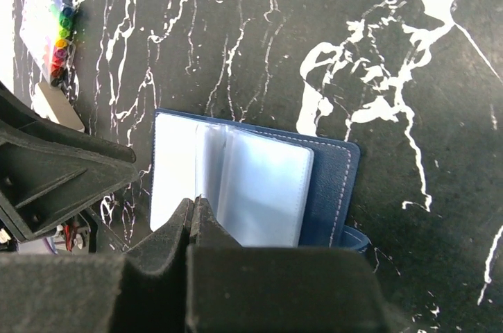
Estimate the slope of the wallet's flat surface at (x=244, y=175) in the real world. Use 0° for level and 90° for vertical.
1 deg

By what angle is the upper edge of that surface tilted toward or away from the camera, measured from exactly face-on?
7 deg toward the camera

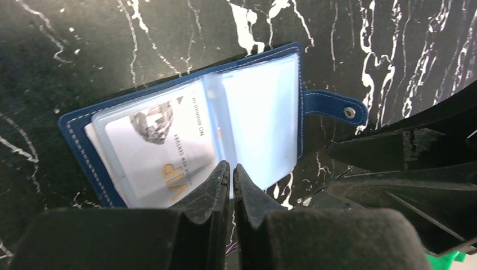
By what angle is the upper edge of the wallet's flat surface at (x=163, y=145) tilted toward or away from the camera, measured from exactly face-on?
22 deg toward the camera

